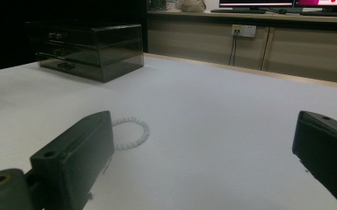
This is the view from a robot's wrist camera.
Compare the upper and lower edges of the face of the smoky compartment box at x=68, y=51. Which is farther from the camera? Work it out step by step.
Normal (right, down, forward): [-0.52, 0.42, -0.74]
Result: The lower edge
